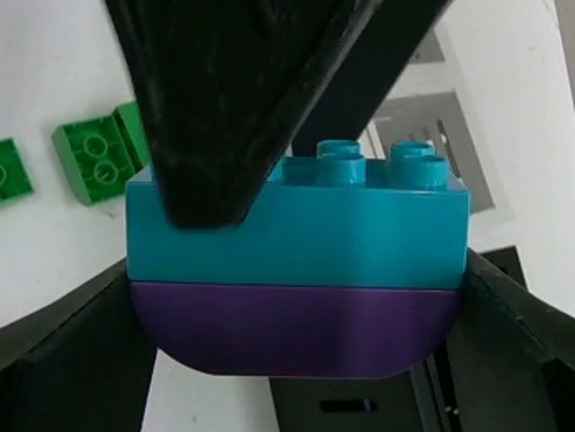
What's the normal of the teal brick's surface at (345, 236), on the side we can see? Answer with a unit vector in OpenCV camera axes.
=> x=0.00, y=0.21, z=-0.98
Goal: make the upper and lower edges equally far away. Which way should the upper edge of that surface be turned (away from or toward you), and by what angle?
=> Turn it 14 degrees away from me.
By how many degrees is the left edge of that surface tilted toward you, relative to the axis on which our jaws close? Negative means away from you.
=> 3
